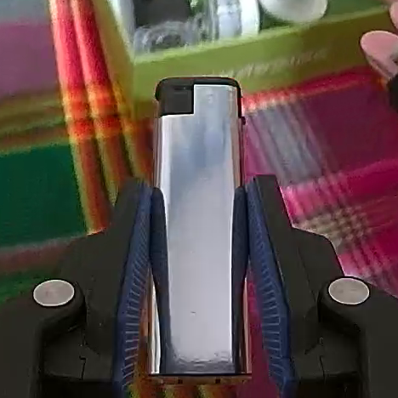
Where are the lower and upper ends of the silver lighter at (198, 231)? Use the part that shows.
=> (194, 383) and (202, 77)
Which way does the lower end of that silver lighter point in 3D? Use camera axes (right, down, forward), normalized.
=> (-0.03, 0.95, -0.31)
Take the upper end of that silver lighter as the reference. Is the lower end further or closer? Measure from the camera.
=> Closer
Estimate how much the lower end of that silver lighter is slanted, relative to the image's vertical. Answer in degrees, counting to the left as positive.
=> 2
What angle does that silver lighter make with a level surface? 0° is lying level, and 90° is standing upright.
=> 9°
